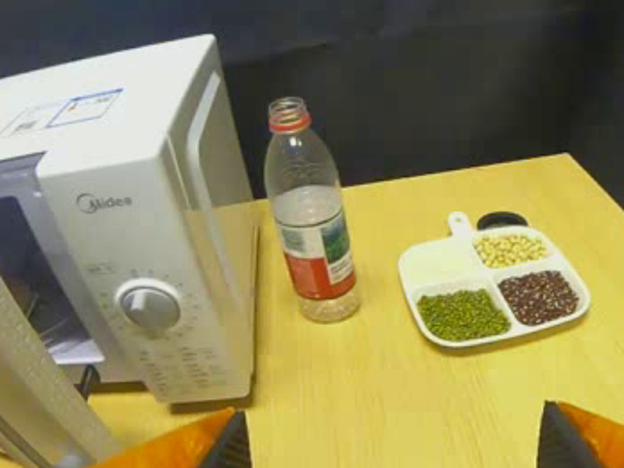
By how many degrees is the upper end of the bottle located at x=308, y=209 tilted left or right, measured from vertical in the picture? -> 13 degrees left.
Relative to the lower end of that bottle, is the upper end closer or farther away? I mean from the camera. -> Closer.
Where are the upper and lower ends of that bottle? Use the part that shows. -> x=284, y=97 and x=335, y=321
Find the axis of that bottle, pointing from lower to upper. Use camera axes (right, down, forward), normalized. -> [-0.18, -0.89, -0.41]
